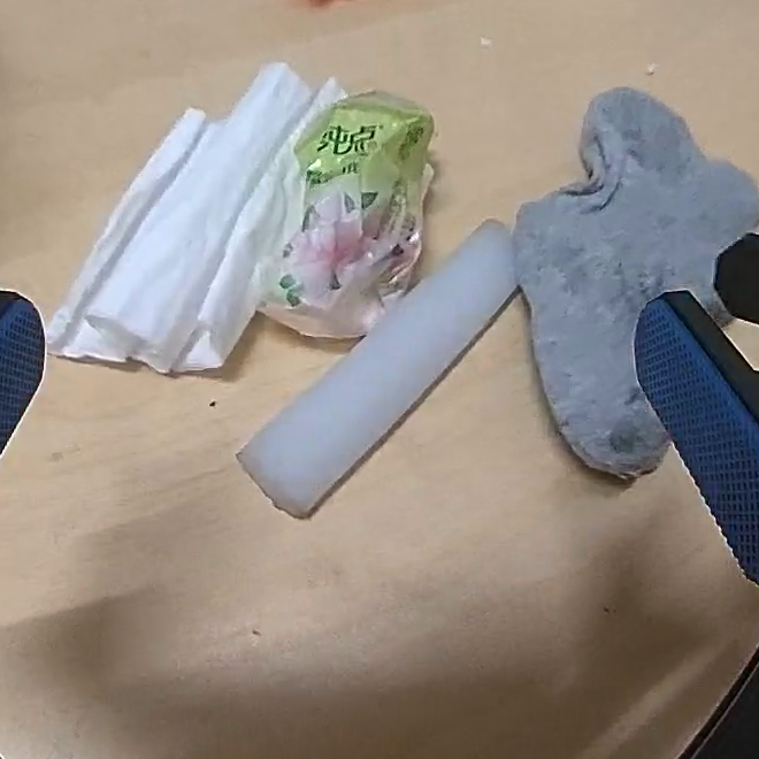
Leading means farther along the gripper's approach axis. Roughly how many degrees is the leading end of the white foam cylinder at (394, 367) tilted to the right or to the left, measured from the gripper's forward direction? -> 42 degrees to the right
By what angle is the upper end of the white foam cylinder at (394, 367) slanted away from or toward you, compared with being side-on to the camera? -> 30 degrees away from me
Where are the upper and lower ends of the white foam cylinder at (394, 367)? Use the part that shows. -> (516, 230) and (264, 496)
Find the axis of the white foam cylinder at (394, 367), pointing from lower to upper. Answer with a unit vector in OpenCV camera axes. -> (0.61, -0.65, 0.45)
